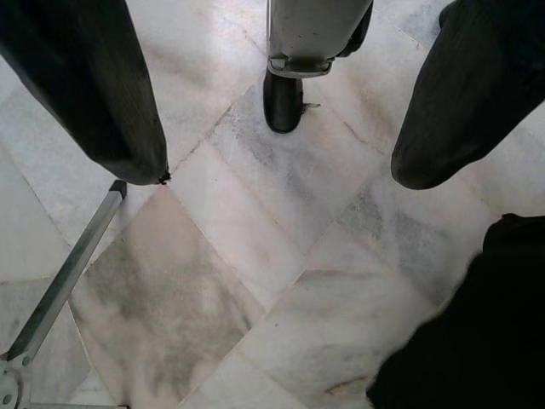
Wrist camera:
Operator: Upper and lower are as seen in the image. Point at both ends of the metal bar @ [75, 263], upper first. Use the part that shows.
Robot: [123, 181] and [15, 362]
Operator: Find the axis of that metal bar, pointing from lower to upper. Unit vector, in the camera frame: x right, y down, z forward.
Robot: (-0.04, -0.57, 0.82)
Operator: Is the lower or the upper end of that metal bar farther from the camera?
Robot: Upper.
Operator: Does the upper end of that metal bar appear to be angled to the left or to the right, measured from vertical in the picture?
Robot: Right.
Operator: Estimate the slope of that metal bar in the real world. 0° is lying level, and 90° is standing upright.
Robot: 58 deg.
